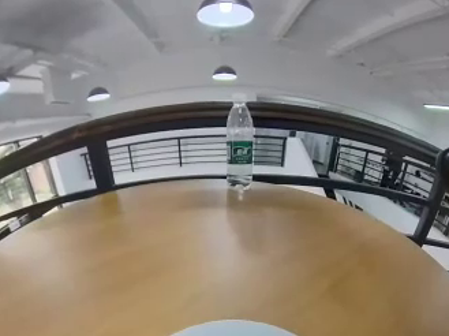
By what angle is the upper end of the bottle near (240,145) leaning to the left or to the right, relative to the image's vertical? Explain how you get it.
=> Ends: upper (240,101); lower (239,187)
Result: To the right by 1 degree
